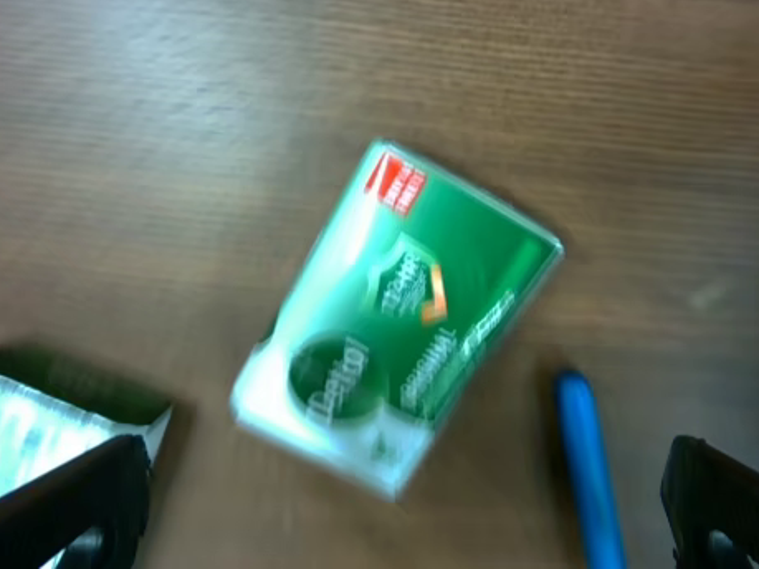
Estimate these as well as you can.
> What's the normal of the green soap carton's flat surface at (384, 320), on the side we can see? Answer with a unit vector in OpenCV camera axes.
(-0.09, 0.26, -0.96)
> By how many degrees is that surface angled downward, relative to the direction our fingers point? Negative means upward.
-12
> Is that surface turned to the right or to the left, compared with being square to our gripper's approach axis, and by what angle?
Left by 2 degrees
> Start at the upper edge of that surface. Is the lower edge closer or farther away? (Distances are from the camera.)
Farther away
